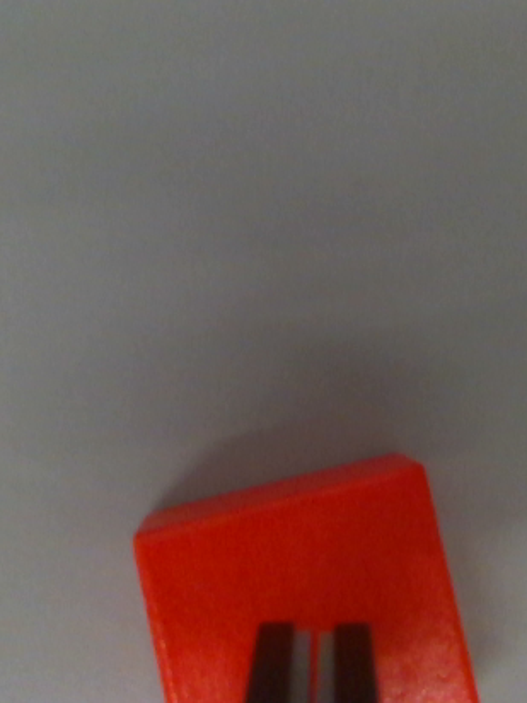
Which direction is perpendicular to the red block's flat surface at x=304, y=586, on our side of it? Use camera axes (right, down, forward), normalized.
[0.04, -0.03, -1.00]
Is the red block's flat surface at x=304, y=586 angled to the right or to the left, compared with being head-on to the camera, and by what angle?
4° right
